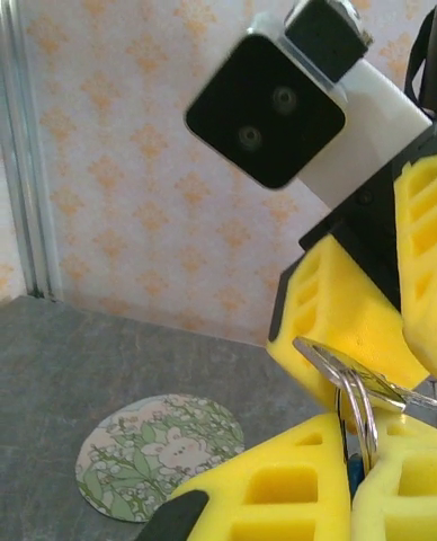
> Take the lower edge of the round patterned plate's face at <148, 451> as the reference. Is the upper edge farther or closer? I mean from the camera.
Farther
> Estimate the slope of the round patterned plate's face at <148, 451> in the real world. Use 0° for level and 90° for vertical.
0°
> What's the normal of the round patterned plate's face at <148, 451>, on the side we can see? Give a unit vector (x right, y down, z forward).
x=0.04, y=-0.89, z=-0.46
